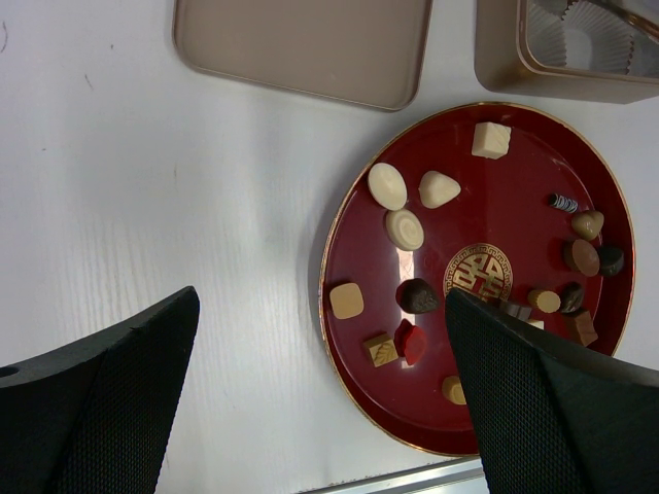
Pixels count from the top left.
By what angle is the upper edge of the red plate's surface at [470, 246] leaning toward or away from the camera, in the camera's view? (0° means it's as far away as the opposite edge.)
7 degrees toward.
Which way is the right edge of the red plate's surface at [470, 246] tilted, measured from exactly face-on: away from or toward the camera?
Away.
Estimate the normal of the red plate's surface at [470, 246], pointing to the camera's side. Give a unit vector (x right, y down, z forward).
[0.24, 0.10, -0.96]
